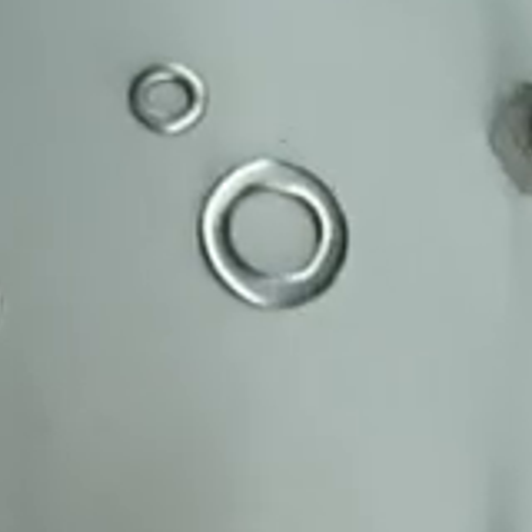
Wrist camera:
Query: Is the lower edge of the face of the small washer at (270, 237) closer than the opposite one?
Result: Yes
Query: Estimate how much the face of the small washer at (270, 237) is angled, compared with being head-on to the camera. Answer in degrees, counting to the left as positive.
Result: -12
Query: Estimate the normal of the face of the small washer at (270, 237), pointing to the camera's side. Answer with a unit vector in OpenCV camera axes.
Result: x=0.20, y=-0.28, z=-0.94
